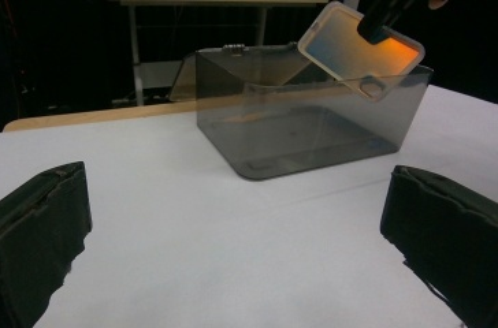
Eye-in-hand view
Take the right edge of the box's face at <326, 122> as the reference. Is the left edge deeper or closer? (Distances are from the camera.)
Closer
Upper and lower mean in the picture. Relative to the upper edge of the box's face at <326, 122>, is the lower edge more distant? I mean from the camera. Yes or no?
Yes
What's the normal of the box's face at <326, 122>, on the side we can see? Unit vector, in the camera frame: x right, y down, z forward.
[0.45, 0.51, -0.74]
